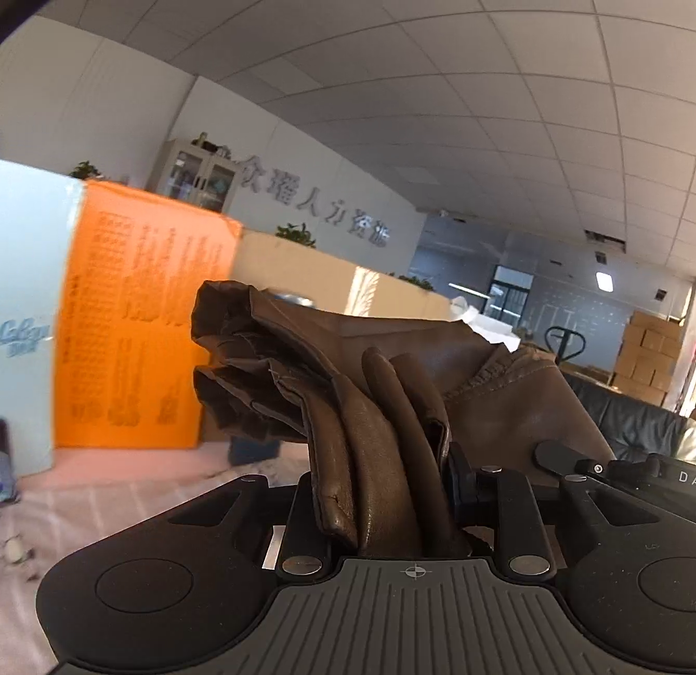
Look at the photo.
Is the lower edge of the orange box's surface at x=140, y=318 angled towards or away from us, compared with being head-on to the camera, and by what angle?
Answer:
Away from us by 11 deg
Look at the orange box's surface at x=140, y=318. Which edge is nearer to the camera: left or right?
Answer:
The left edge
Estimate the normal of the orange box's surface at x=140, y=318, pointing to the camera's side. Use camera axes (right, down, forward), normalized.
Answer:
(0.62, 0.24, -0.75)
